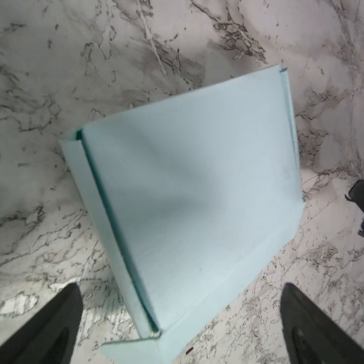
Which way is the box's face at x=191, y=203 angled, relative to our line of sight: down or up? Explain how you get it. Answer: Normal (right, down, forward): x=0.55, y=0.10, z=-0.83
Result: down
